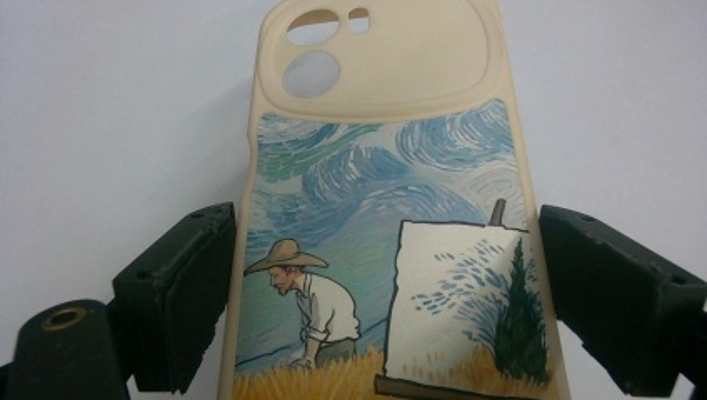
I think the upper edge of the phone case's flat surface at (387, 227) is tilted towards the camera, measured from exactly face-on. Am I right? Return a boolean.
false
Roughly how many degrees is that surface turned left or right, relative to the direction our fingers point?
1° left
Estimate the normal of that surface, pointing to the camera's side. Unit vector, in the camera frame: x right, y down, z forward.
[-0.02, -0.37, -0.93]
